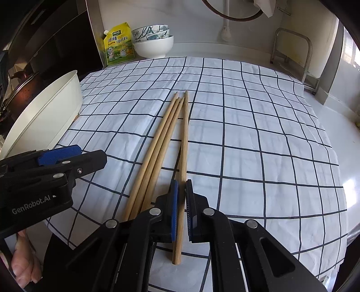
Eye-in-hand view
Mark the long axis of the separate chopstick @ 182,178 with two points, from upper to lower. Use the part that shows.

186,90 and 177,264

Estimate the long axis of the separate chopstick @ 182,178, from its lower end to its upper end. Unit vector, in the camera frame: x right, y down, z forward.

x=0.06, y=-0.79, z=0.61

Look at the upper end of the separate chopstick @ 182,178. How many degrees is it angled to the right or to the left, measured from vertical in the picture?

3 degrees to the right

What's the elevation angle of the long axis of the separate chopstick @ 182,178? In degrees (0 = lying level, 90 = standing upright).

0 degrees

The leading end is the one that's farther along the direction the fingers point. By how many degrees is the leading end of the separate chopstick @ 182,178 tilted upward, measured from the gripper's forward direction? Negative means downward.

41

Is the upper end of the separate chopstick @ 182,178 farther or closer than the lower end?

farther

